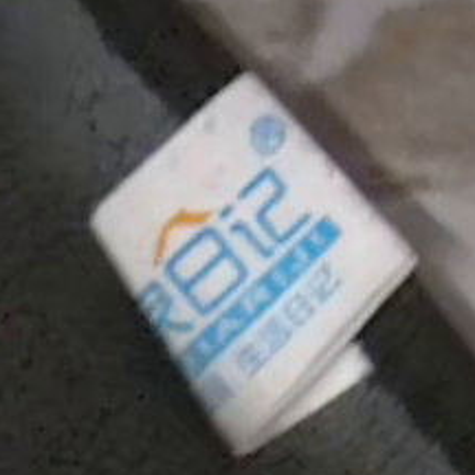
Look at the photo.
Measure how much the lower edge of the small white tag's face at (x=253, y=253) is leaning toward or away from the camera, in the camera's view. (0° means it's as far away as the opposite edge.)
19 degrees toward

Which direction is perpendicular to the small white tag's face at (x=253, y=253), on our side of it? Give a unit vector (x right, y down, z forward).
[-0.15, -0.32, -0.93]

